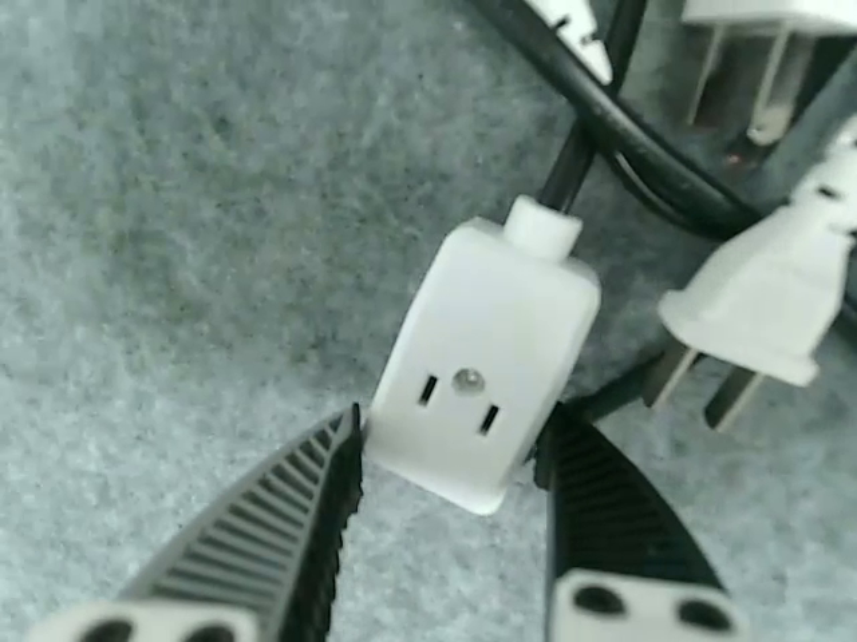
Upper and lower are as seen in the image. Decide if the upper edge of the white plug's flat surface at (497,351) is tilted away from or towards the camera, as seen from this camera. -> Towards.
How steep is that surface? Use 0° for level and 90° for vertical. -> 4°.
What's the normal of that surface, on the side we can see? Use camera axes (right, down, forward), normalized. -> x=-0.19, y=0.28, z=-0.94
